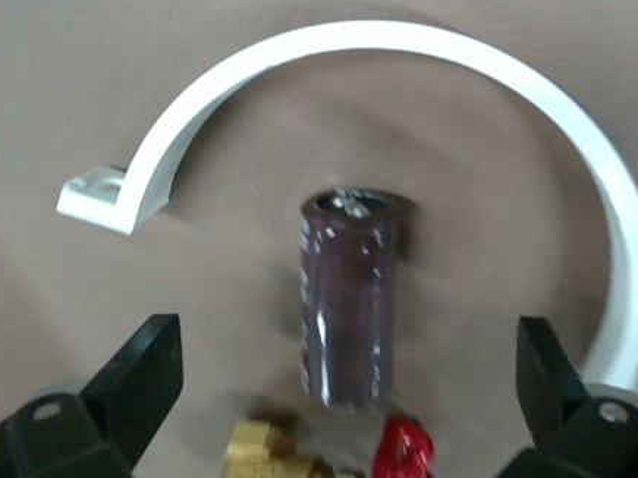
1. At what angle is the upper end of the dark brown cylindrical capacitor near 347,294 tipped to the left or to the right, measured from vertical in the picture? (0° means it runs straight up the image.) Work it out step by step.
Ends: upper 349,189; lower 345,409
Result: To the right by 1 deg
